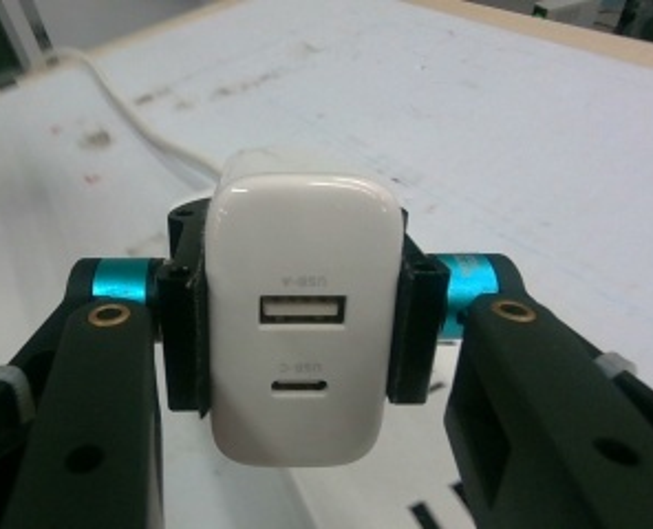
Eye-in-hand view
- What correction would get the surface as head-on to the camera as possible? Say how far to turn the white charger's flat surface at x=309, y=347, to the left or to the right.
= Turn it 7 degrees left
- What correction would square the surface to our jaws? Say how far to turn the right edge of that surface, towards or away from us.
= Turn it 1 degree away from us
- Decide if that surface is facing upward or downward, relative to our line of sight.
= Down
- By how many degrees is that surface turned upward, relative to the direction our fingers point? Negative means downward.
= -3
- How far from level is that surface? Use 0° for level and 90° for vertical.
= 66 degrees
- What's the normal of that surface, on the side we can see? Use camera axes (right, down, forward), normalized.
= (0.15, 0.36, -0.92)
